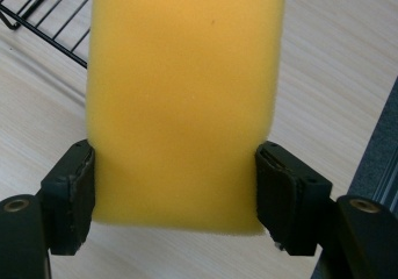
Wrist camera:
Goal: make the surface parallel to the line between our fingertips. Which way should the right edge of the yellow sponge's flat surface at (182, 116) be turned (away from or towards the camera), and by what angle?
turn it 3° away from the camera

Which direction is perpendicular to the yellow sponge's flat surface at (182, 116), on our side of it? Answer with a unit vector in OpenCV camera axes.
(0.14, 0.12, -0.98)

